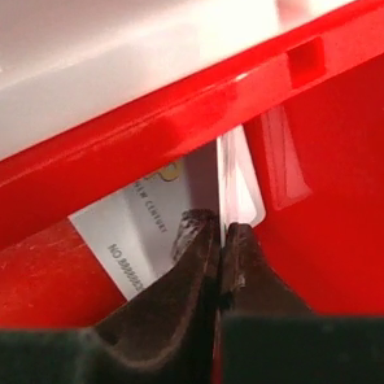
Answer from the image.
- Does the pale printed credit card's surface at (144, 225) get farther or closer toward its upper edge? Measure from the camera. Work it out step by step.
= Normal (right, down, forward): x=0.38, y=0.49, z=-0.79
Result: Closer
